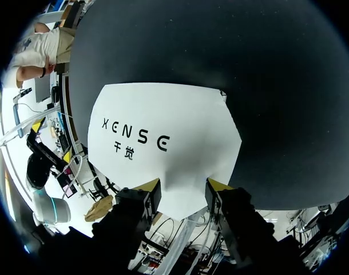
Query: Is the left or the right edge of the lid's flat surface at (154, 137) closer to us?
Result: Right.
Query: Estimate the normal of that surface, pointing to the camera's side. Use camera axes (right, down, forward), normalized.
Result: (-0.42, -0.04, -0.91)
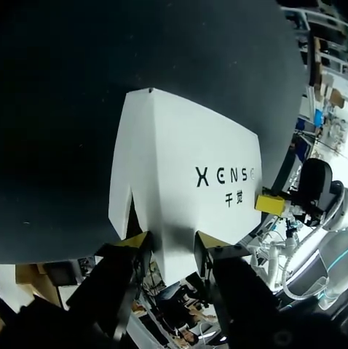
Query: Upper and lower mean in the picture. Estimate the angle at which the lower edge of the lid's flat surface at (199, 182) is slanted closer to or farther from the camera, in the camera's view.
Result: 3 degrees farther.
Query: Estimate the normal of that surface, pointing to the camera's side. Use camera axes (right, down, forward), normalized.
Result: (0.63, -0.01, -0.78)
